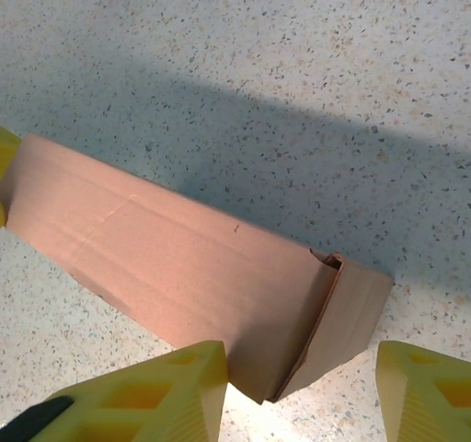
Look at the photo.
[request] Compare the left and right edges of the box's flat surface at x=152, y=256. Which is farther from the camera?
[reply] the left edge
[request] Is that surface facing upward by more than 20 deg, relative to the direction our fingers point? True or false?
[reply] true
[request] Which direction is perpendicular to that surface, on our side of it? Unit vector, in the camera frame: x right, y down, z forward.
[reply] x=-0.55, y=-0.16, z=-0.82
